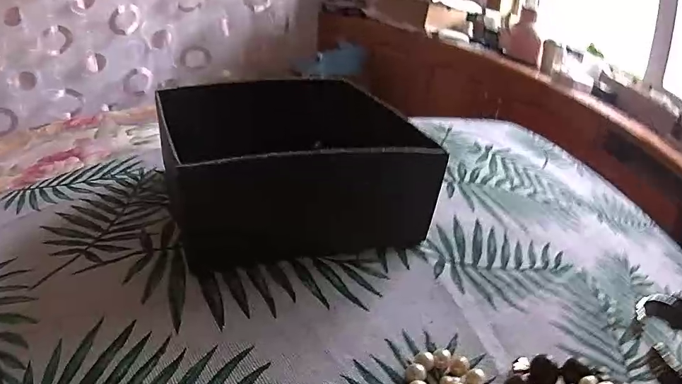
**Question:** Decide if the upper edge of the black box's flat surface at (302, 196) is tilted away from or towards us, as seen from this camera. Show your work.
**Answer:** Normal (right, down, forward): x=0.39, y=0.50, z=-0.77
Result: towards

